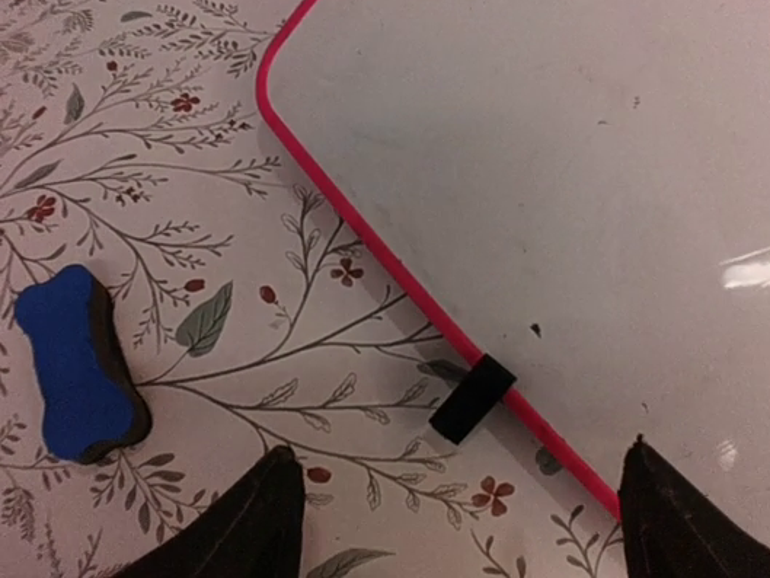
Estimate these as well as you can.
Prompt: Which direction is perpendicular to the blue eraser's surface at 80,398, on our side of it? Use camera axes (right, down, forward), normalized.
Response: (0.10, -0.32, -0.94)

